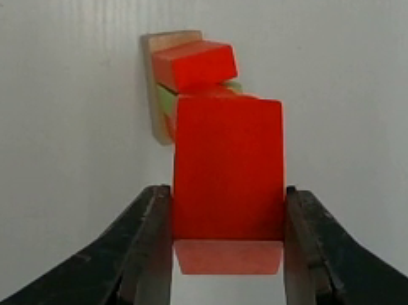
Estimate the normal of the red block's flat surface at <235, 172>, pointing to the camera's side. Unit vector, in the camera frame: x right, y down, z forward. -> x=0.02, y=-0.26, z=-0.97
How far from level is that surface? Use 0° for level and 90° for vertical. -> 30 deg
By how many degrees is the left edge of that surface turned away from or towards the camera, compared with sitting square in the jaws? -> towards the camera by 4 deg
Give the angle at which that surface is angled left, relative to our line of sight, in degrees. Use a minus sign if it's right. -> -4
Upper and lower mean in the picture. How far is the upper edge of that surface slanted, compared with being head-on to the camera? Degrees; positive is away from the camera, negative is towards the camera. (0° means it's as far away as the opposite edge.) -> 13
